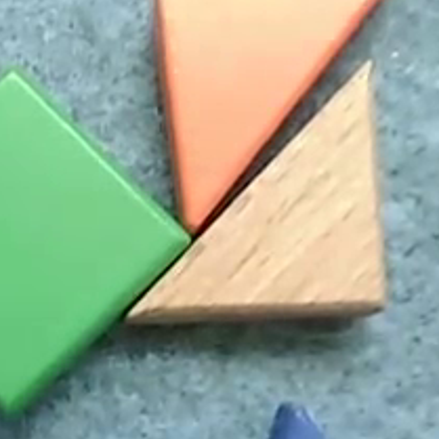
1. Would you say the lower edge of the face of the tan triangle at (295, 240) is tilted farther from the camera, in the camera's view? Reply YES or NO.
NO
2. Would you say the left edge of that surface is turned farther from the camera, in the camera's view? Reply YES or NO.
NO
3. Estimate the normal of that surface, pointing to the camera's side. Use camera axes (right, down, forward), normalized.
x=0.16, y=-0.28, z=-0.95
